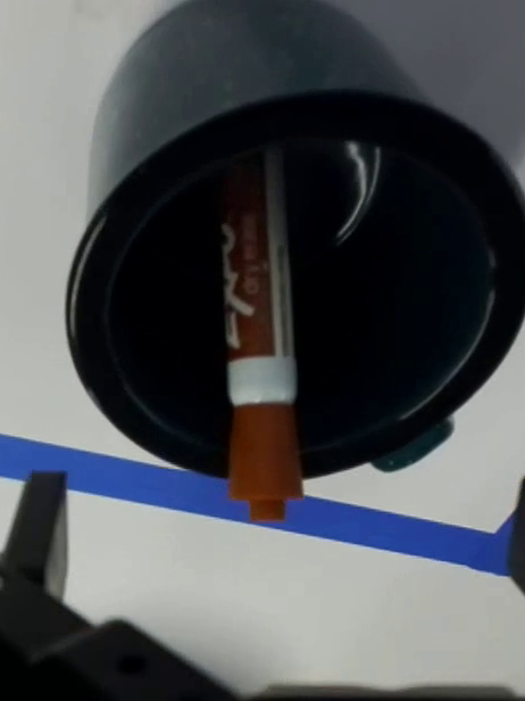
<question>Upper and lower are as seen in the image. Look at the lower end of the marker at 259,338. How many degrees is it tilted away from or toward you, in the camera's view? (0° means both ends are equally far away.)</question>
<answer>10° toward.</answer>
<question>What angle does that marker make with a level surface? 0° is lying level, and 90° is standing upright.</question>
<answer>46°.</answer>
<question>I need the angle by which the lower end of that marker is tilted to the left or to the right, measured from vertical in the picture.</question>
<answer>3° right.</answer>
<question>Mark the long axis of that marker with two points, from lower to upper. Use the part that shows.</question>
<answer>268,520 and 251,150</answer>
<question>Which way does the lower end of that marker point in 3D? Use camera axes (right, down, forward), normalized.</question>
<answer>x=0.05, y=0.99, z=-0.15</answer>
